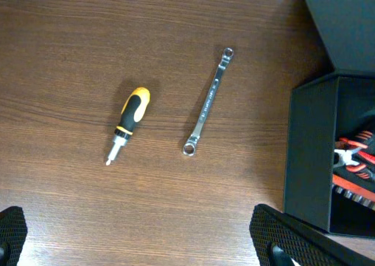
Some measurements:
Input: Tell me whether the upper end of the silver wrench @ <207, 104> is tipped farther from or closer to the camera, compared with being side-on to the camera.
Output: Farther
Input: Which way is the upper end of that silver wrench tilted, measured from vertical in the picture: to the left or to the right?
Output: Right
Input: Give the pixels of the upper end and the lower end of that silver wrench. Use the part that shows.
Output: <229, 48> and <187, 155>
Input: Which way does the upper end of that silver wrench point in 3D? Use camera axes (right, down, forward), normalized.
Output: x=0.36, y=-0.92, z=0.15
